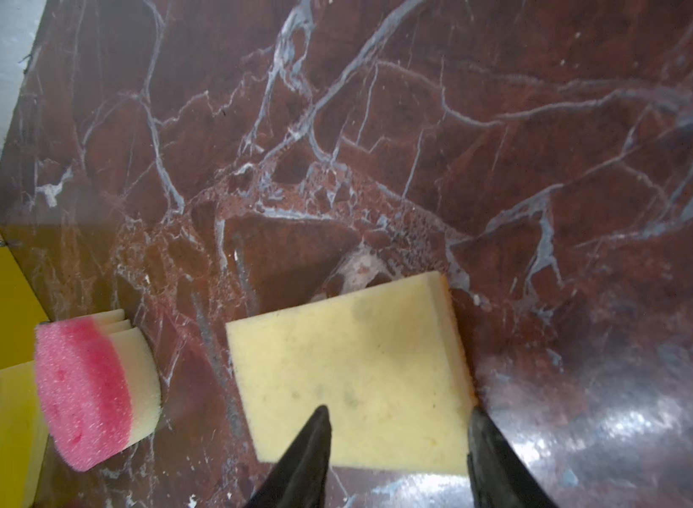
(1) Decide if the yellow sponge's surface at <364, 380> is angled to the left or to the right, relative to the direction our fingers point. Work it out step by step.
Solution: Normal (right, down, forward): [-0.55, 0.11, -0.83]
Fingers: [0.14, -0.44, 0.88]
Result: to the left
